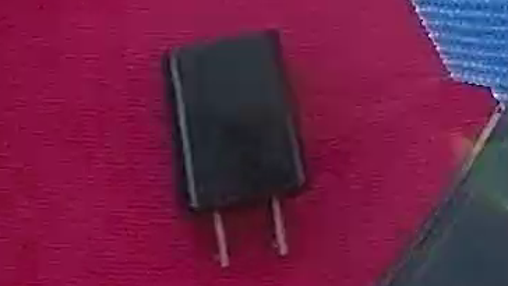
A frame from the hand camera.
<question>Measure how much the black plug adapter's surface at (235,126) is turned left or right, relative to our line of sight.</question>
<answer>2 degrees right</answer>
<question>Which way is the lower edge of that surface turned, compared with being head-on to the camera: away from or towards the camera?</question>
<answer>Towards the camera</answer>
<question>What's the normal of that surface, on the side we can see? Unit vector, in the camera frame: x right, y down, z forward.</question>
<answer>(0.05, -0.20, -0.98)</answer>
